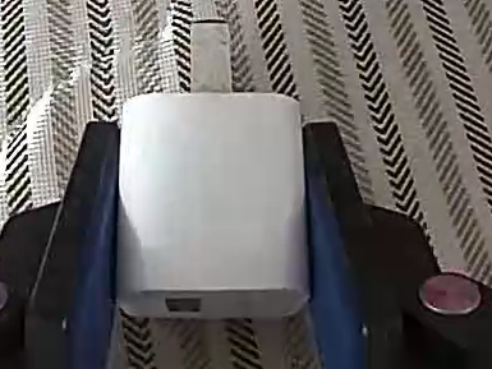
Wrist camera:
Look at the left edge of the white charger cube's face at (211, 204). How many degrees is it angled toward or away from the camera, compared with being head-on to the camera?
Toward by 1°
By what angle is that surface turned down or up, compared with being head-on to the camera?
Up by 9°
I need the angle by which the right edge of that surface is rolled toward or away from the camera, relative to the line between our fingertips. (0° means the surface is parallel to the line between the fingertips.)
0°
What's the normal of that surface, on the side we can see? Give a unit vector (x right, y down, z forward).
(0.07, -0.18, -0.98)
